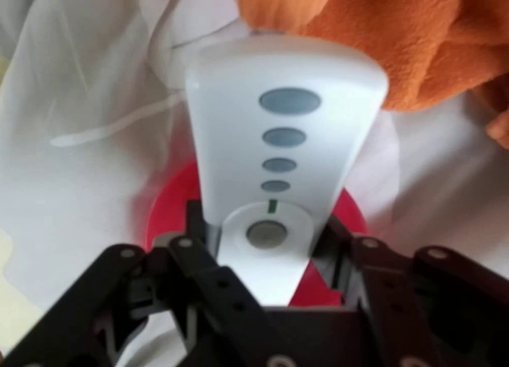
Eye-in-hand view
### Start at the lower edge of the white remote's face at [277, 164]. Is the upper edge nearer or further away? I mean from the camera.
nearer

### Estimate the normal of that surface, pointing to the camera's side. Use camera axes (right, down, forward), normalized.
[0.06, 0.67, -0.74]

